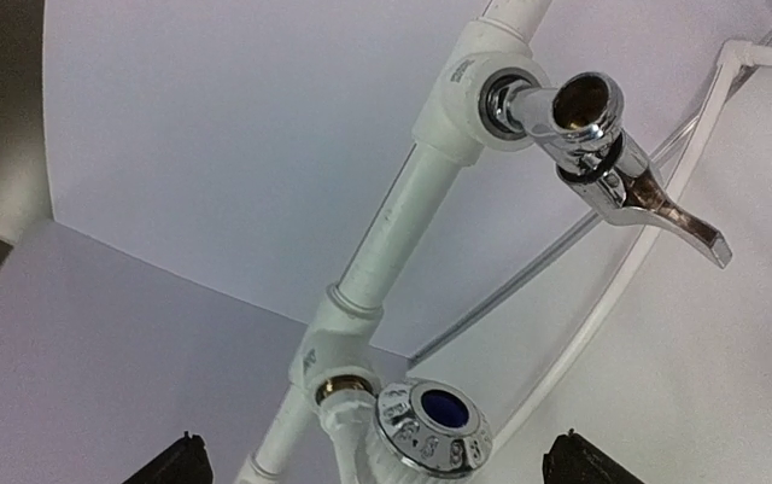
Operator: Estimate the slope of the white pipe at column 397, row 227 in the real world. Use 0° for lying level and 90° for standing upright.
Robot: 1 degree
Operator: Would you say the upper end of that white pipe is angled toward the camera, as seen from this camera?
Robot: yep
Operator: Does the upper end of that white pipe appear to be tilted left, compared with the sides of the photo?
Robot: nope
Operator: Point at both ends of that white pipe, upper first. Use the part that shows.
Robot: column 439, row 151 and column 354, row 304
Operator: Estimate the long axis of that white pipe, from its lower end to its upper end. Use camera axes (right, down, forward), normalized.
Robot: [0.46, -0.83, -0.31]
